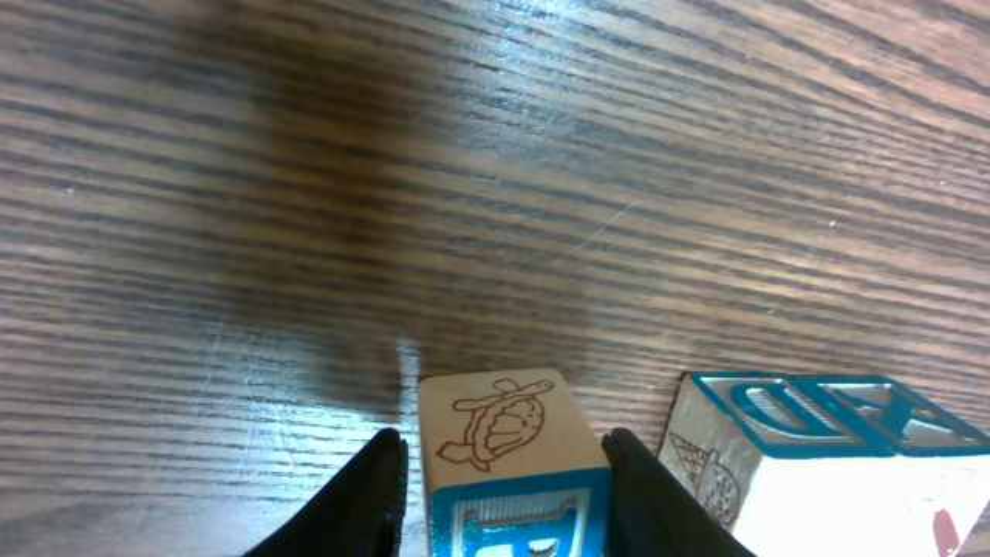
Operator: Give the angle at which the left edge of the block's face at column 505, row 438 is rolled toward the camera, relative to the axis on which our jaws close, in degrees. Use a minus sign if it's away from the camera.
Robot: 0
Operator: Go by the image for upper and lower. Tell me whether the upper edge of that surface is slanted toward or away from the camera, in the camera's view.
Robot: away from the camera
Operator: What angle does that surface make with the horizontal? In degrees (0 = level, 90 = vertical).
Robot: 88 degrees
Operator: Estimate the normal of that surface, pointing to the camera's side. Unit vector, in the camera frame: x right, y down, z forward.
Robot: (0.00, -0.94, -0.33)
